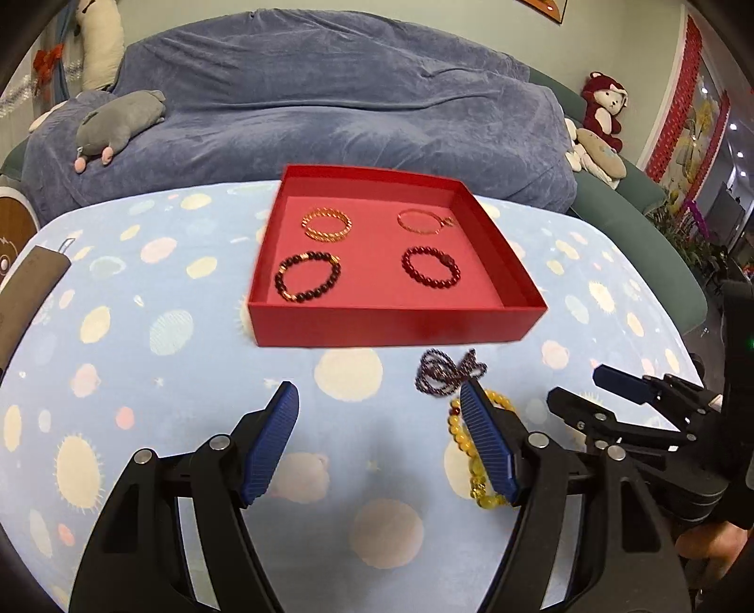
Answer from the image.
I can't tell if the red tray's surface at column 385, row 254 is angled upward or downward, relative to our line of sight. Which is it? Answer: up
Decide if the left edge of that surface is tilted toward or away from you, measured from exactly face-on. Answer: toward
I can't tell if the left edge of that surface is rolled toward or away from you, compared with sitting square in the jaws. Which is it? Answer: toward
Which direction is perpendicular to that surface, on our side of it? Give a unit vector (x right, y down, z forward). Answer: (0.16, -0.64, -0.75)
